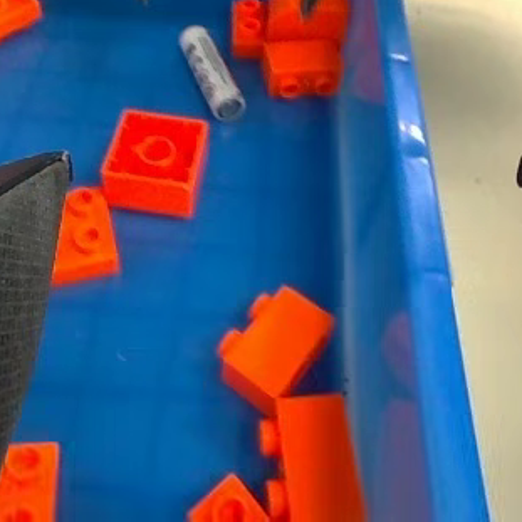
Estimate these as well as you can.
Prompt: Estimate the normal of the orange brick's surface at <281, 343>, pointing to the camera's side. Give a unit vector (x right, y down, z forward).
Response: x=0.05, y=-0.56, z=-0.83

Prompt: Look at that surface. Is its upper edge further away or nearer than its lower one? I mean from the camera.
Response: Further away.

